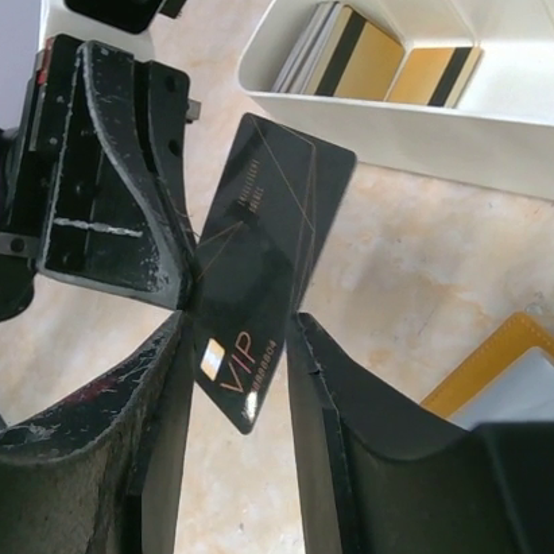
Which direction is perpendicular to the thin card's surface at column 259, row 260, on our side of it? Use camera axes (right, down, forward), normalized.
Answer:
(-0.74, -0.12, -0.67)
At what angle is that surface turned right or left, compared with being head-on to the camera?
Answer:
Left by 50°
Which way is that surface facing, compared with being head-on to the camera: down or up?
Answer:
Up
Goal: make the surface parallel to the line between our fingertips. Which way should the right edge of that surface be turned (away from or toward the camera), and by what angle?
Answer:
Turn it away from the camera by 50°
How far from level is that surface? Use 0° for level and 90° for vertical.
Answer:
17°
